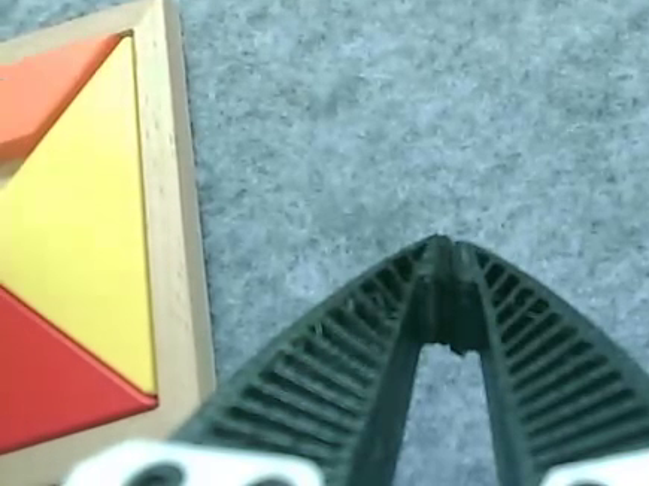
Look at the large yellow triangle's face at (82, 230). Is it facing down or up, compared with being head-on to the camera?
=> up
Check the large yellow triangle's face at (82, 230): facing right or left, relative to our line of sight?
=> left
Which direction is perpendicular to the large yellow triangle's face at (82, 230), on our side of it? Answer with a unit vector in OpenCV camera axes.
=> x=-0.36, y=-0.21, z=-0.91
